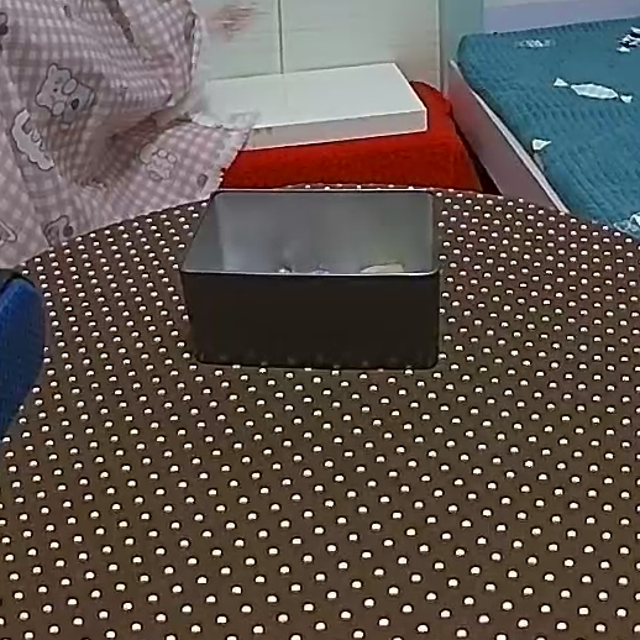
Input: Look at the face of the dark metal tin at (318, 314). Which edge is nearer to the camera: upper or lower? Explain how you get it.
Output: Normal (right, down, forward): [-0.11, 0.62, -0.77]
Result: upper
